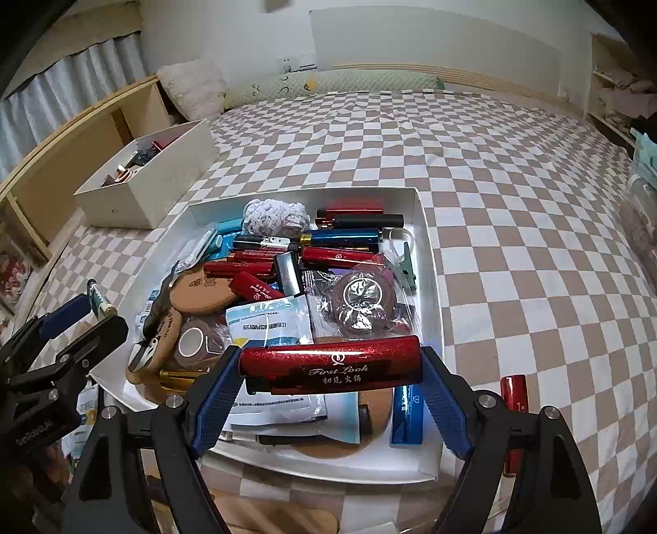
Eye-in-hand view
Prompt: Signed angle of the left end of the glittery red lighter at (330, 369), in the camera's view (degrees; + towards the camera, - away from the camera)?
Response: -2

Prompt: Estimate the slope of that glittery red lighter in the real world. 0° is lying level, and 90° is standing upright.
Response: 5°

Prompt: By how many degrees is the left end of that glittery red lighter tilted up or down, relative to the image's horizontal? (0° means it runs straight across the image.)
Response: 3° down

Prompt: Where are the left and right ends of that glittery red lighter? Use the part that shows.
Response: (238, 370) and (422, 360)

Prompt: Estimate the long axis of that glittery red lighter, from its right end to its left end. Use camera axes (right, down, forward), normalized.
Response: x=-1.00, y=0.06, z=0.01

